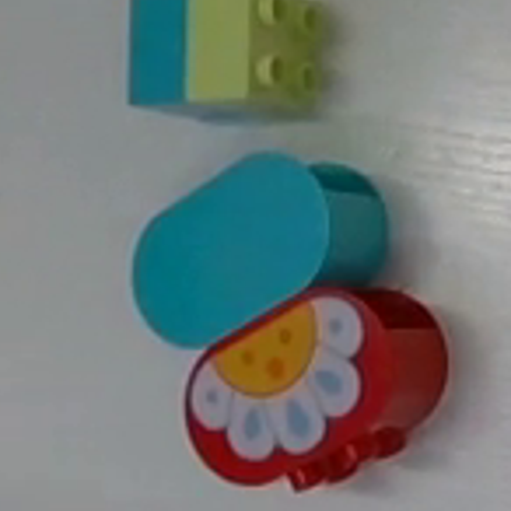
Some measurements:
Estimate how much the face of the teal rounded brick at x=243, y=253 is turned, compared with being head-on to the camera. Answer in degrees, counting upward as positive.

3

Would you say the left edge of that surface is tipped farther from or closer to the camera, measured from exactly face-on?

Farther from the camera

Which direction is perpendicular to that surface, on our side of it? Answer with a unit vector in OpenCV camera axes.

[-0.54, -0.04, -0.84]

